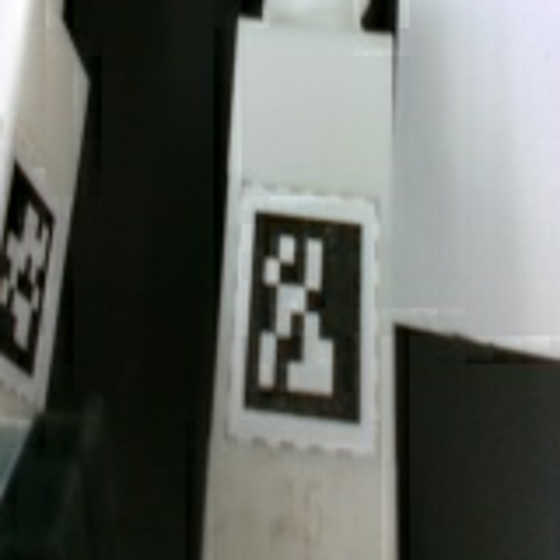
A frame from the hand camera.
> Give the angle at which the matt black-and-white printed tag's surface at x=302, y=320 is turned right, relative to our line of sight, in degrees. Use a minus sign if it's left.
0
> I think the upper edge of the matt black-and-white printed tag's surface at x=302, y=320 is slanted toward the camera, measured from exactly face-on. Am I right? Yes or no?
No.
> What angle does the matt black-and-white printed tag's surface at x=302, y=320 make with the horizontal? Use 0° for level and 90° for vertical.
1°.
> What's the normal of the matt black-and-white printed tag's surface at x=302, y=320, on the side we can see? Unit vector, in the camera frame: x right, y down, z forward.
x=-0.04, y=-0.28, z=-0.96
